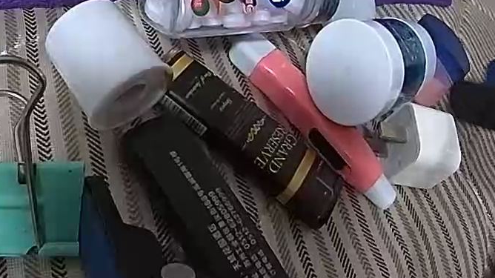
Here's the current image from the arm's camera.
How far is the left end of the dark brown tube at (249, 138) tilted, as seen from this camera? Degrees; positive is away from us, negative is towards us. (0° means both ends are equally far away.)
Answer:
-3
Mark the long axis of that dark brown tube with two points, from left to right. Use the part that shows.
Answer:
(161, 66) and (334, 212)
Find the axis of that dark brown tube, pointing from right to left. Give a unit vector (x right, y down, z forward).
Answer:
[-0.78, -0.62, -0.04]
